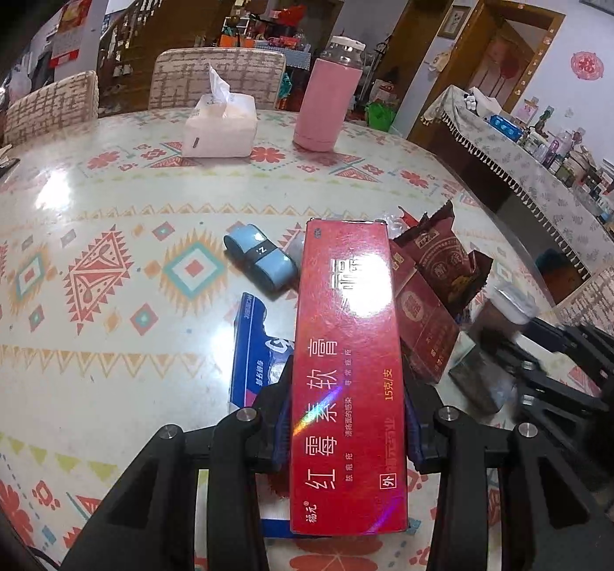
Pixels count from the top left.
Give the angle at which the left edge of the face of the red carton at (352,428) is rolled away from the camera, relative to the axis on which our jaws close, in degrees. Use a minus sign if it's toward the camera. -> -3
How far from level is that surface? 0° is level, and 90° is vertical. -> 16°
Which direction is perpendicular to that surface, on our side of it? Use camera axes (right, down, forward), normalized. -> (-0.06, -0.57, -0.82)
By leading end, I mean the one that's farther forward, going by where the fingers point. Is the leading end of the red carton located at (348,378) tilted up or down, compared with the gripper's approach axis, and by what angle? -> Up by 42°
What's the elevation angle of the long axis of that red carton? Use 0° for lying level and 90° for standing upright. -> 6°
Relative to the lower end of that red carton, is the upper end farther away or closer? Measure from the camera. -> Farther away
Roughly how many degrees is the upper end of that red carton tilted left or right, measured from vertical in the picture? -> Left by 2°
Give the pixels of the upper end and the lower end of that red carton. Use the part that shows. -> (343,219) and (354,535)
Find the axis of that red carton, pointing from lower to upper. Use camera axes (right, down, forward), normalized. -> (0.05, -0.83, 0.55)
